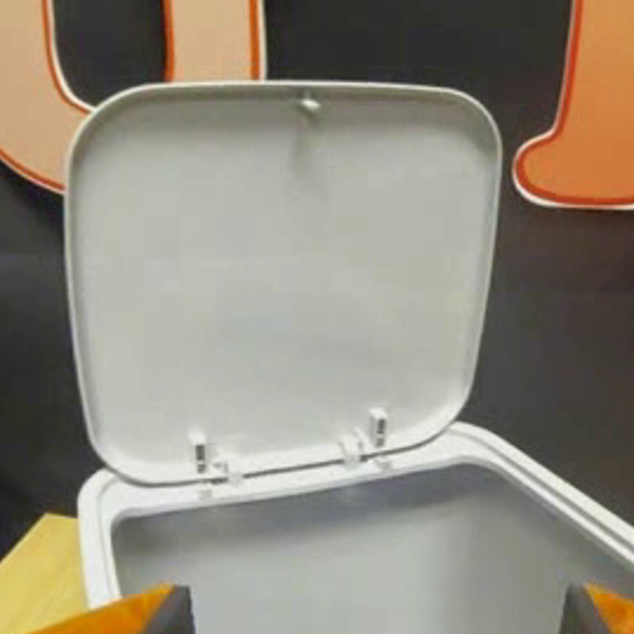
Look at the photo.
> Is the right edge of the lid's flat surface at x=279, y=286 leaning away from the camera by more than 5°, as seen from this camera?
yep
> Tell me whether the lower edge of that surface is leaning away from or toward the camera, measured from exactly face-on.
away
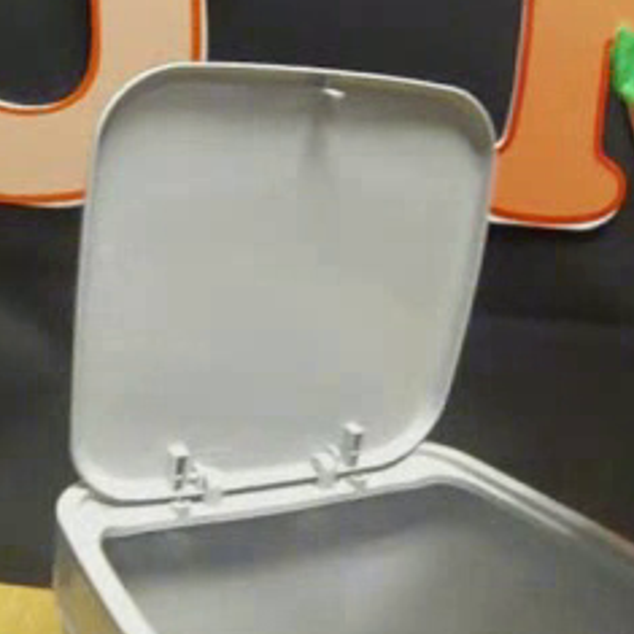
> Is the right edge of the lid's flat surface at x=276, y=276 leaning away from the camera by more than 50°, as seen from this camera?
nope
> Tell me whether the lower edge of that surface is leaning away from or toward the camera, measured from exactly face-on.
away
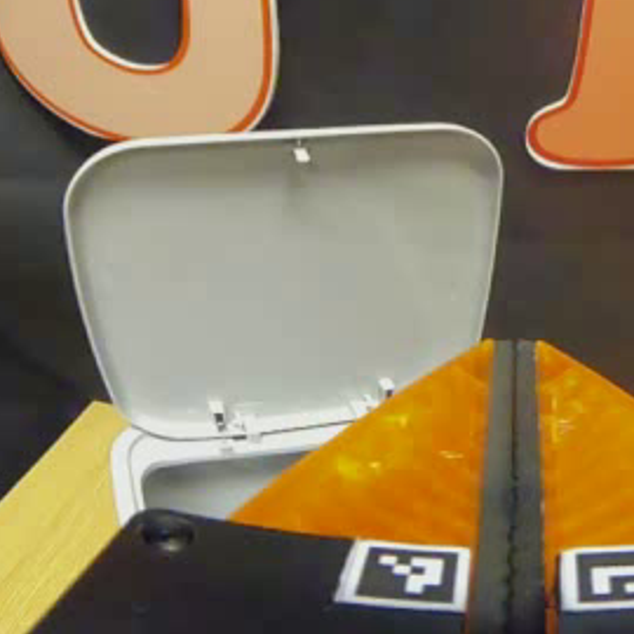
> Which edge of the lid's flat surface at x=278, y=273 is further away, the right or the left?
right
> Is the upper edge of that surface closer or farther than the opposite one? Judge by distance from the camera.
closer
